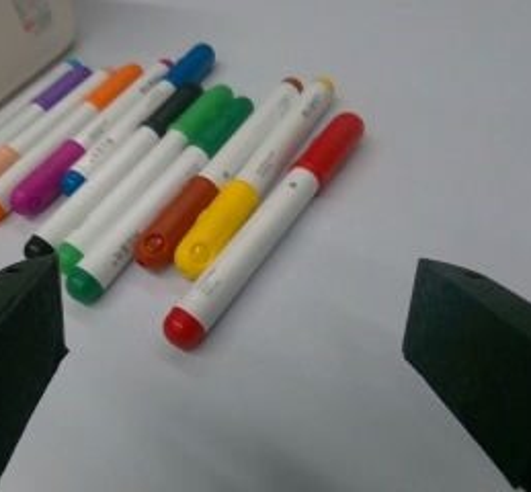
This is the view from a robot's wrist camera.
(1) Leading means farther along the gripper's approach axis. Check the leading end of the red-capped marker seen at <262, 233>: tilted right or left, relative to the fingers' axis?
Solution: right
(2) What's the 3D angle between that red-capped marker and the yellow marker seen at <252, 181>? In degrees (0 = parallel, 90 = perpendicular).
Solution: 6 deg
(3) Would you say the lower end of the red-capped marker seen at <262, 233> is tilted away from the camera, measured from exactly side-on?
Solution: no
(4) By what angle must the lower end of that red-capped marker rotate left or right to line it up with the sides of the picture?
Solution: turn it 40 deg right
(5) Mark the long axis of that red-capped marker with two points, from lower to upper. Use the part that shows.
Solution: <172, 342> and <358, 116>
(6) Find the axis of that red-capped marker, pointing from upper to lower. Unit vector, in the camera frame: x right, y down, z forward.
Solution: [-0.54, 0.67, -0.51]
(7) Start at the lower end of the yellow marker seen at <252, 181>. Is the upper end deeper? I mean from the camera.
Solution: yes
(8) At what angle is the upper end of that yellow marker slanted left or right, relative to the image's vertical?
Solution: 38 deg right
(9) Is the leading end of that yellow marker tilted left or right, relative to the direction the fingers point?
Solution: right
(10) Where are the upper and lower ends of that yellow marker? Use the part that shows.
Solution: <330, 81> and <181, 272>
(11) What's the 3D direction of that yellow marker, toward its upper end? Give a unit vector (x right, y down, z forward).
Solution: [0.45, -0.68, 0.57]
